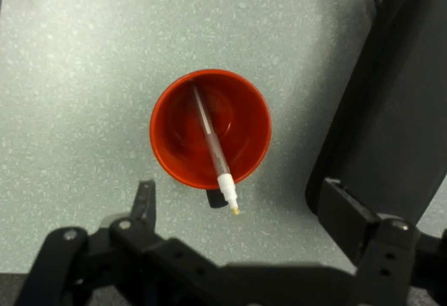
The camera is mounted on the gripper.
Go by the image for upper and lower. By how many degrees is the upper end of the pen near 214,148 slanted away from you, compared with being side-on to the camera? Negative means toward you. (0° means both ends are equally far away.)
33

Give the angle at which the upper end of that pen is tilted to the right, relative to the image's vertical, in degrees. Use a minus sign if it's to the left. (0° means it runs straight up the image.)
-18

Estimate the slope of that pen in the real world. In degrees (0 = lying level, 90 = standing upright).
46 degrees

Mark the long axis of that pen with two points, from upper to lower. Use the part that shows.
192,82 and 236,214

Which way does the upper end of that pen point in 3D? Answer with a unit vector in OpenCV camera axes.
(-0.28, -0.82, 0.50)

